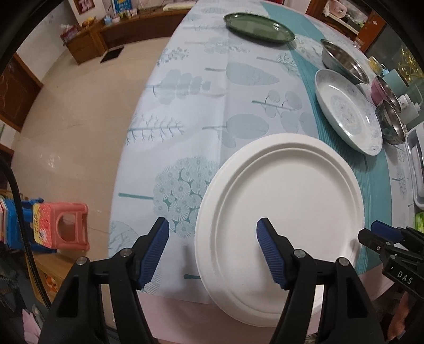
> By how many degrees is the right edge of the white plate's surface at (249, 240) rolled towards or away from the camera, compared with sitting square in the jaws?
Towards the camera by 6 degrees
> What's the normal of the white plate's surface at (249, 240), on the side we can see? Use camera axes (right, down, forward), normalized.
(-0.08, -0.23, -0.97)
